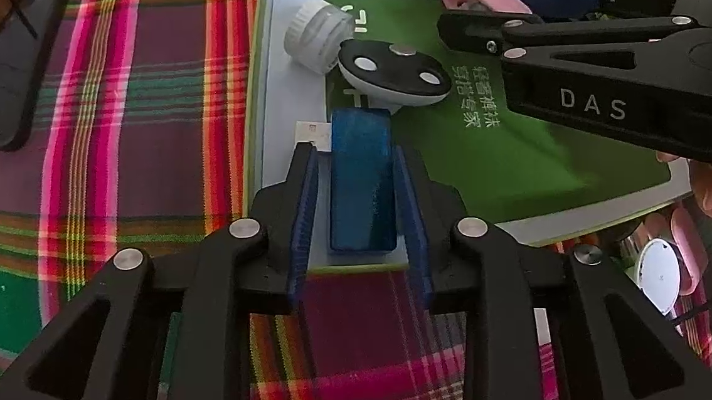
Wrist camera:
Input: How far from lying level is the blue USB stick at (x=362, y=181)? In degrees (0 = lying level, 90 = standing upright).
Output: 2°
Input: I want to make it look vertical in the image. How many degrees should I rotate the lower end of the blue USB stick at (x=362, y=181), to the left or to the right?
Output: turn it 1° to the left
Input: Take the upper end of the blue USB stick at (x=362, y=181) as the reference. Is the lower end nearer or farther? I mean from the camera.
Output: nearer
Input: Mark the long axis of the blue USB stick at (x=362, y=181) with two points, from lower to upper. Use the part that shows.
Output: (x=363, y=253) and (x=361, y=108)
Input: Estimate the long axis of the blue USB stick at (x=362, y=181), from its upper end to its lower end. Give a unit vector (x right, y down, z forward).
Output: [0.01, 0.96, -0.27]
